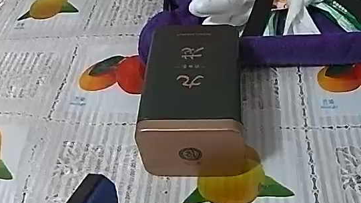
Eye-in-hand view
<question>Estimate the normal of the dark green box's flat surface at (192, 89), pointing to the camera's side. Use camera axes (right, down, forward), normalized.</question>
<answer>[-0.10, -0.65, -0.75]</answer>
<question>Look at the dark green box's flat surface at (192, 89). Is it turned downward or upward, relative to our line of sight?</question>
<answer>Up.</answer>
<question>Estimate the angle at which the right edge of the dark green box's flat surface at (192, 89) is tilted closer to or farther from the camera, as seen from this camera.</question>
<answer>6° closer.</answer>
